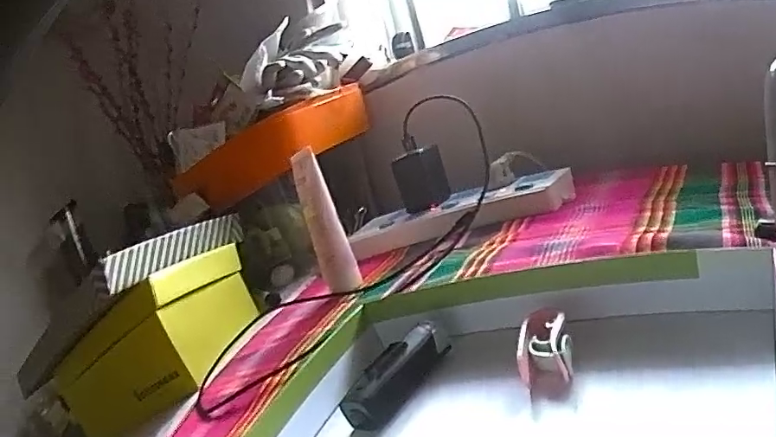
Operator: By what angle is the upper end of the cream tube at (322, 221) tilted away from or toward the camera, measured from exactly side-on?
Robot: Toward by 4°.
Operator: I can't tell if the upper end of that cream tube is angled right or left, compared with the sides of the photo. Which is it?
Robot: Left.
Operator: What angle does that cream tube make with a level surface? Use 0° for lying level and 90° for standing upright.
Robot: 86°.
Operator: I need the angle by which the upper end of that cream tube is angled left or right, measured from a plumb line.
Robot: Right by 3°.
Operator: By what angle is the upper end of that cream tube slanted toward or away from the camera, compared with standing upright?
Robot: Away by 3°.
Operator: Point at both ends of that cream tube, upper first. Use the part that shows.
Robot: (299, 149) and (349, 294)
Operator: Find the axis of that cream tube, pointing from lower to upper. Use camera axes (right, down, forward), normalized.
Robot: x=-0.35, y=-0.93, z=-0.11
